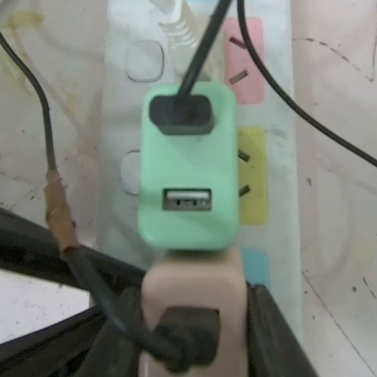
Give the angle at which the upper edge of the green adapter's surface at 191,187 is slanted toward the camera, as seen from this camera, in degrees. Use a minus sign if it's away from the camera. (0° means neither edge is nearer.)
0
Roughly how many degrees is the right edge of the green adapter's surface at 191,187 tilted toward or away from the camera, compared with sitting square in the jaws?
4 degrees toward
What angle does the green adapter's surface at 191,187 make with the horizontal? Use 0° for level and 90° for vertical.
2 degrees
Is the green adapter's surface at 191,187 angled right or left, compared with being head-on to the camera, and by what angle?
4 degrees left
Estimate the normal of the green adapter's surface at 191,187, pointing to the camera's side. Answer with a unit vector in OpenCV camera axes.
(-0.08, 0.00, -1.00)
